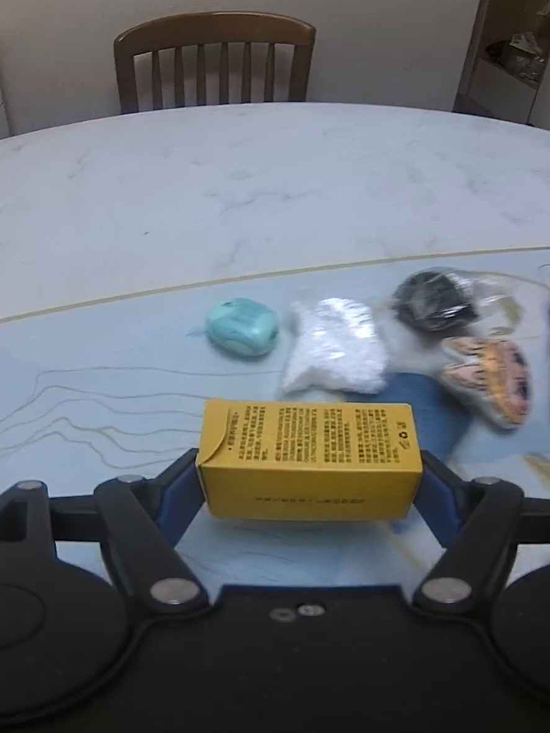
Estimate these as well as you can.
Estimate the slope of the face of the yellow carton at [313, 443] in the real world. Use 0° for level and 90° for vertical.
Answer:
9 degrees.
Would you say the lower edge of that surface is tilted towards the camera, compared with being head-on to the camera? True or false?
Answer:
True.
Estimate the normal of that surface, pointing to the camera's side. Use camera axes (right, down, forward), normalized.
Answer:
[-0.03, -0.71, -0.71]
